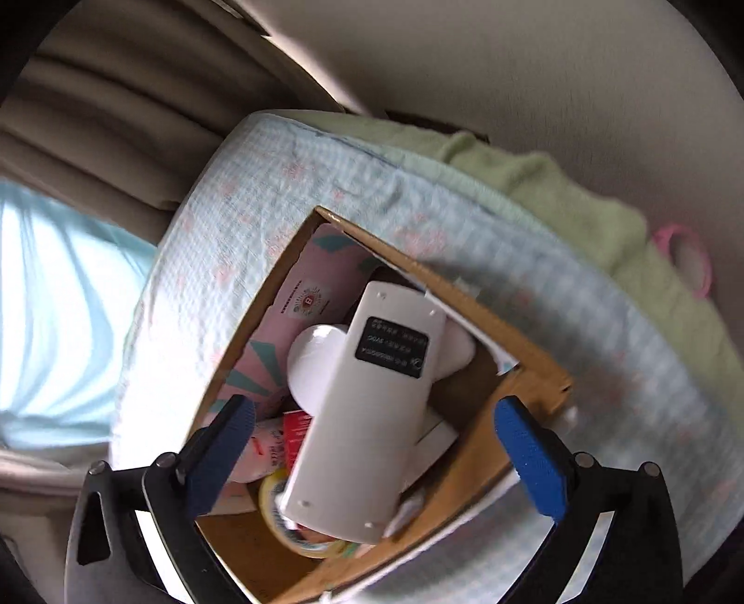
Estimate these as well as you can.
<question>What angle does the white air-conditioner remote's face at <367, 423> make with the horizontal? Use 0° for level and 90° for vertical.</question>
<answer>37 deg</answer>
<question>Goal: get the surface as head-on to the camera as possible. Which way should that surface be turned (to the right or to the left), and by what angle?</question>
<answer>turn it to the left by 7 deg</answer>
